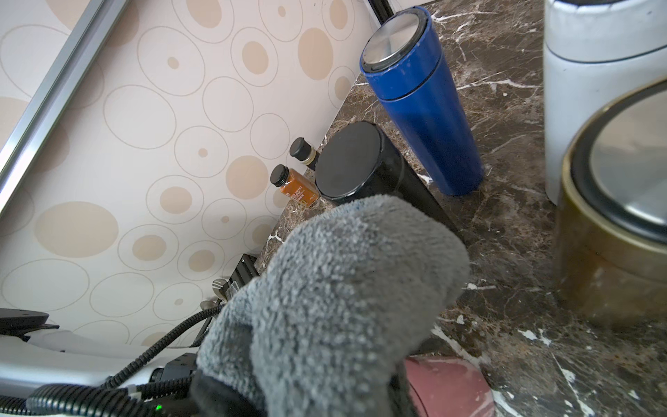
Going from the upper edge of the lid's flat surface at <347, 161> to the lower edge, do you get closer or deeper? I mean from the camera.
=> Closer.
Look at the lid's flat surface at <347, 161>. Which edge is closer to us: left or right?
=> Right.
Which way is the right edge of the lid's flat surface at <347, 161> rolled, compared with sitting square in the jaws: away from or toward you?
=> Toward.
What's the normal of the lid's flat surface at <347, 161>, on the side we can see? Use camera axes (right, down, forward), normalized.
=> (-0.62, -0.36, -0.70)
